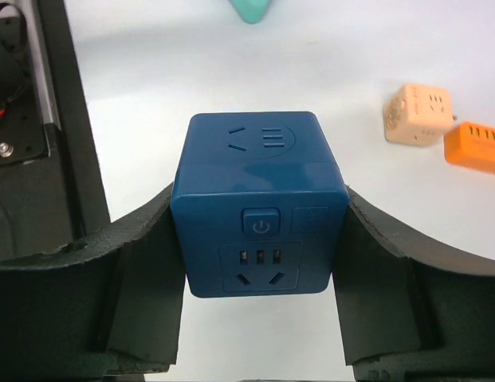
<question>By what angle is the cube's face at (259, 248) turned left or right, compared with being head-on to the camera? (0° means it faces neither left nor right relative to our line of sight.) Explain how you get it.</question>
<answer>Normal (right, down, forward): (0.03, 0.58, -0.81)
Result: Right by 5°.</answer>
